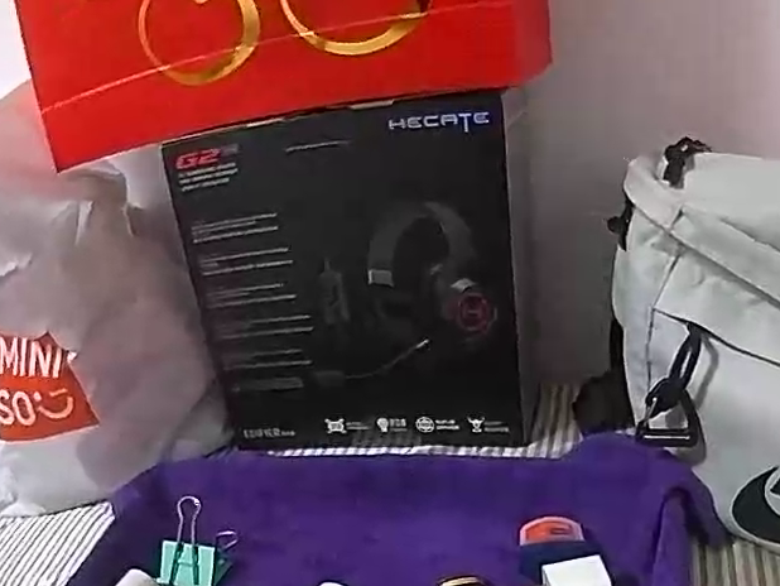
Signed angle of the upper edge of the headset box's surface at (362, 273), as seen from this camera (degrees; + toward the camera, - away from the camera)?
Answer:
21
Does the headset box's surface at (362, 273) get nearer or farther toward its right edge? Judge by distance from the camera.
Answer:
Nearer
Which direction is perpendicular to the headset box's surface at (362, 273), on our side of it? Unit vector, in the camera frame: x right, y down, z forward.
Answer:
x=-0.25, y=0.37, z=-0.89
